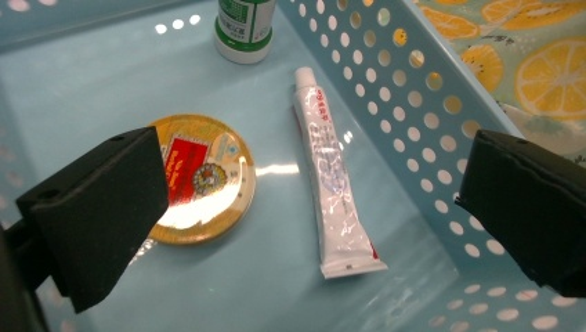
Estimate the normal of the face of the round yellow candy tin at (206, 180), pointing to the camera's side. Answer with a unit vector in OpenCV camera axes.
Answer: x=0.20, y=-0.32, z=-0.93
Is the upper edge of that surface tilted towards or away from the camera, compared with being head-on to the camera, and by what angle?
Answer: away by 16 deg
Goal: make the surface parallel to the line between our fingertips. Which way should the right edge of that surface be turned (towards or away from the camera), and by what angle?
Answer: turn it towards the camera by 11 deg
